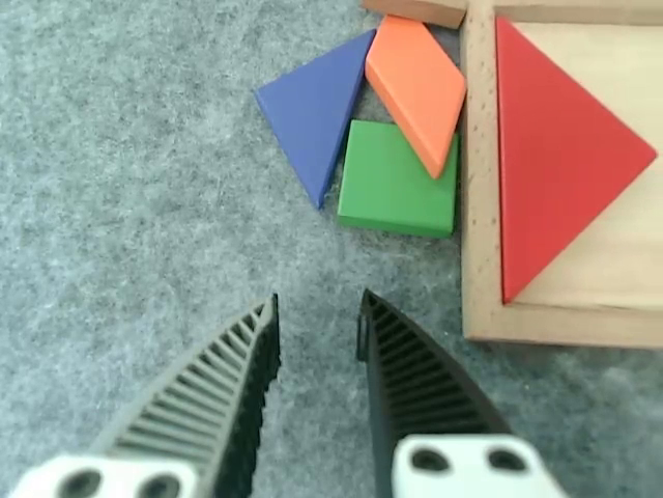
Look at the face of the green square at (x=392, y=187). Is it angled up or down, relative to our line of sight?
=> Up
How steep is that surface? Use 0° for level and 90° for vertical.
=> 4 deg
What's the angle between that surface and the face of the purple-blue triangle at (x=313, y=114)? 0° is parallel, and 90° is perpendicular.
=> 4 deg
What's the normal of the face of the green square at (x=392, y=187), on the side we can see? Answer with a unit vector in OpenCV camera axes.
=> [0.01, -0.25, -0.97]
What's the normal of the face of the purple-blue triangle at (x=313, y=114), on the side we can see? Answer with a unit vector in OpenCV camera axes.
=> [-0.03, -0.20, -0.98]
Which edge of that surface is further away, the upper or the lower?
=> Upper
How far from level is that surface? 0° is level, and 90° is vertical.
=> 1 deg
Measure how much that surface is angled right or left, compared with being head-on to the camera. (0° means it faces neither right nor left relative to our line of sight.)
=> Left by 4 deg
